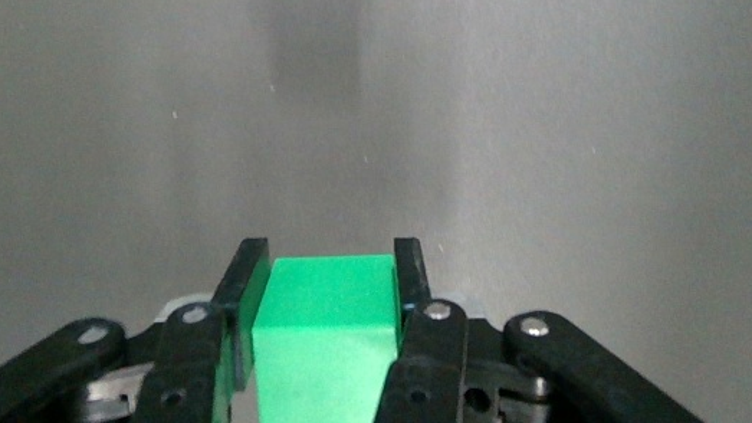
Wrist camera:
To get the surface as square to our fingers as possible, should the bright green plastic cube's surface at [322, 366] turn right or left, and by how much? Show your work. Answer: Normal (right, down, forward): [-0.01, 0.40, -0.92]
Fingers: [-0.01, -0.31, 0.95]
Result: turn it right by 1 degree
